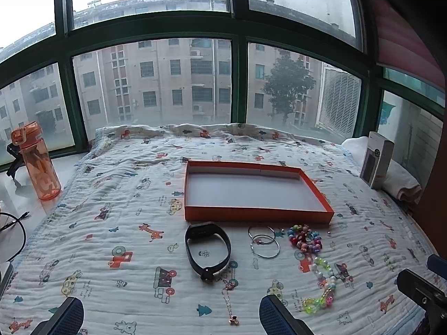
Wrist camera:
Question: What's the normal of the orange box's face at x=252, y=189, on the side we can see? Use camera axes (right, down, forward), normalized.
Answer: x=0.08, y=-0.90, z=-0.44

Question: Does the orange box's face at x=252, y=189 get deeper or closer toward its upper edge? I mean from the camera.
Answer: Deeper.

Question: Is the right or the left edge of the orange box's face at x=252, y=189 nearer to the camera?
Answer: The left edge.

